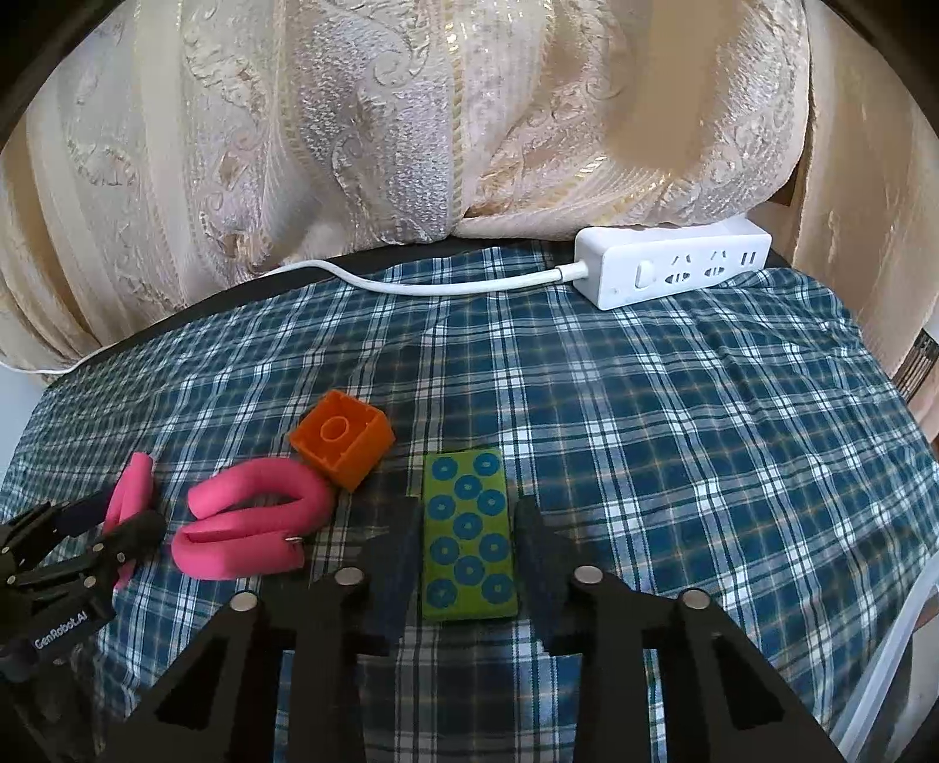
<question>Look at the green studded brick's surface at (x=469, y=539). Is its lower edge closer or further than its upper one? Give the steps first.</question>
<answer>Normal (right, down, forward): [-0.09, -0.66, -0.75]
Result: closer</answer>
